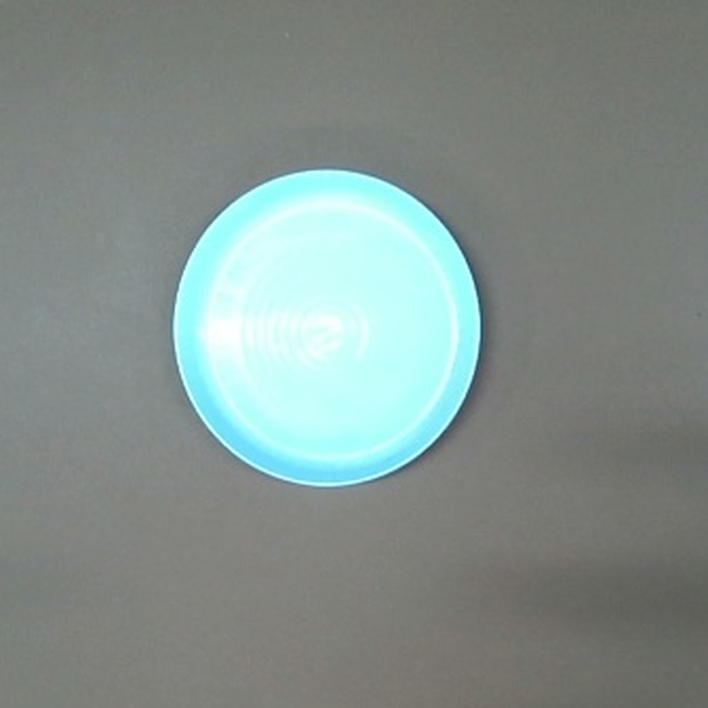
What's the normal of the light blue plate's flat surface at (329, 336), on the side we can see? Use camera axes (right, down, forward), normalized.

(-0.12, 0.00, -0.99)

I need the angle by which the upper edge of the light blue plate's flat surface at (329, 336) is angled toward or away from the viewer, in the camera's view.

away from the viewer by 1 degree

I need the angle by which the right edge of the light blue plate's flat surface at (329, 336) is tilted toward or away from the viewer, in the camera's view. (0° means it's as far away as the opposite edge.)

toward the viewer by 8 degrees

